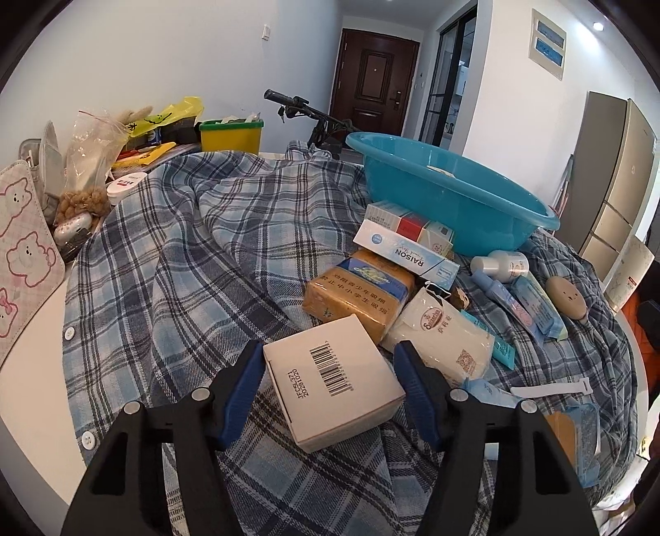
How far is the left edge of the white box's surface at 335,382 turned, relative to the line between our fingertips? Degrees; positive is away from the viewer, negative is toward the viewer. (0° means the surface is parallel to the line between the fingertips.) 2
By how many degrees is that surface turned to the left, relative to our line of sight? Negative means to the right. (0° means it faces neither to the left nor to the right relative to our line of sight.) 0
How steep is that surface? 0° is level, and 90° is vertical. 10 deg.
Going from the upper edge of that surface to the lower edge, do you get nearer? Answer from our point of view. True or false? True.
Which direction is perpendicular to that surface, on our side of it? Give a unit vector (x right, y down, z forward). (-0.03, -0.72, -0.70)
